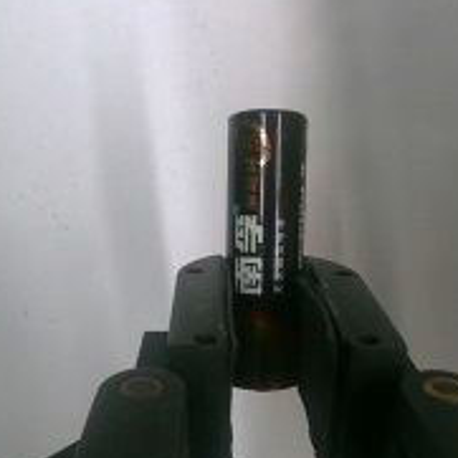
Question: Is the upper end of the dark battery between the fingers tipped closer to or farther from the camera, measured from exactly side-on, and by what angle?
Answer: 21° closer to the camera

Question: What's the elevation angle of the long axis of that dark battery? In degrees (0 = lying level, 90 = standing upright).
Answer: 14°

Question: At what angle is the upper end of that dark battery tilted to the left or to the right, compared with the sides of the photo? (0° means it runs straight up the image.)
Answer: 2° to the right

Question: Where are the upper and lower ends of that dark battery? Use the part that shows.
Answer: <274, 110> and <264, 389>

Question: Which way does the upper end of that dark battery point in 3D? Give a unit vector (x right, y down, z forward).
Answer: [0.00, -0.95, -0.30]

